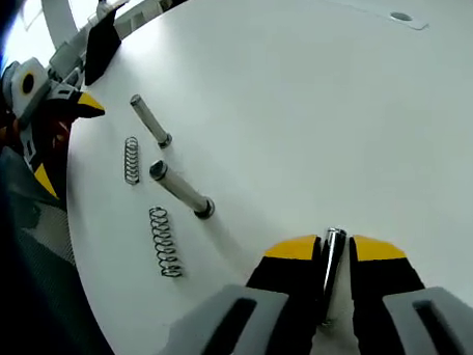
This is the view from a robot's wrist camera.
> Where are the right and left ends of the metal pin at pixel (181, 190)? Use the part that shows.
(212, 213) and (152, 164)
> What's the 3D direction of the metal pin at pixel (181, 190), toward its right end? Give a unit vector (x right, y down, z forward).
(0.34, 0.44, 0.83)
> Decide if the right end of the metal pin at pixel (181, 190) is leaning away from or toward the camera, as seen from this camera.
Away.
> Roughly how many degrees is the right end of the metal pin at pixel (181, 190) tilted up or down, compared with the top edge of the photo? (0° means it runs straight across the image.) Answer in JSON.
{"direction": "down", "degrees": 40}
